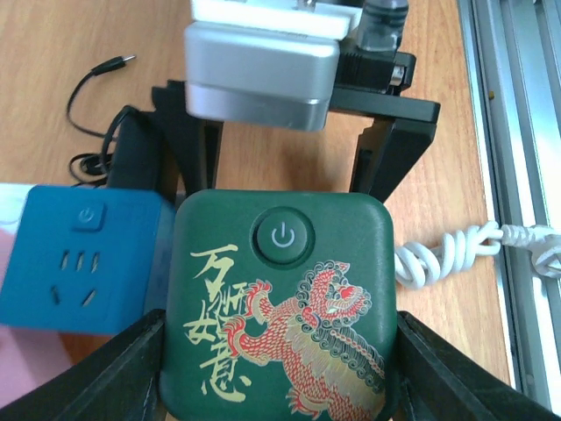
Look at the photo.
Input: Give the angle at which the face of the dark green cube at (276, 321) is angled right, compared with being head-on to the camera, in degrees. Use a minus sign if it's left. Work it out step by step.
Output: Normal (right, down, forward): x=-0.02, y=-0.21, z=-0.98
Result: -2
